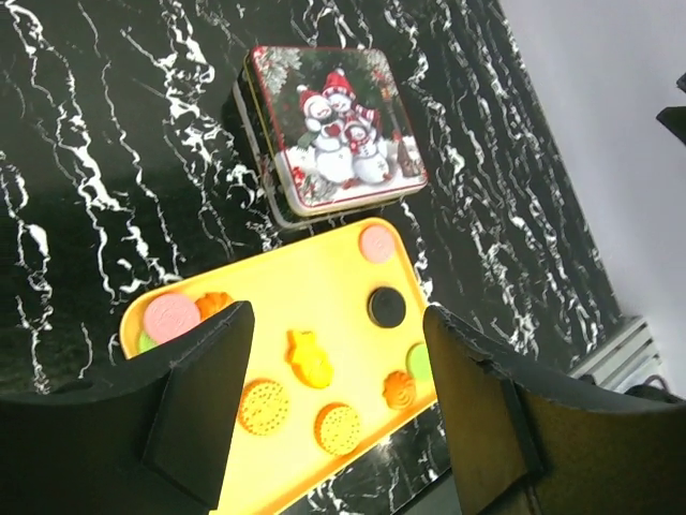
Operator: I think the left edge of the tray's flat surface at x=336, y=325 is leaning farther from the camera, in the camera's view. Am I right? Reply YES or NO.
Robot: NO
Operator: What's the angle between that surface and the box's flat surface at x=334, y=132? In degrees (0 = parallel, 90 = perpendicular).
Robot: 0 degrees
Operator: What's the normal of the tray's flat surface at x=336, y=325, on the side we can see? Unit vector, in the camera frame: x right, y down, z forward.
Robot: x=0.48, y=-0.21, z=-0.85
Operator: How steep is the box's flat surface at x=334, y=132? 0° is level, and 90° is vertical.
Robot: 0 degrees
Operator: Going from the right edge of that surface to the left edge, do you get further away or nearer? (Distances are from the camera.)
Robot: nearer
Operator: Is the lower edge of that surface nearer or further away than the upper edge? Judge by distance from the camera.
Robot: nearer
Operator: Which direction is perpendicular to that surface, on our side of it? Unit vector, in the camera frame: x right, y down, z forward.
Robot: x=0.48, y=-0.21, z=-0.85
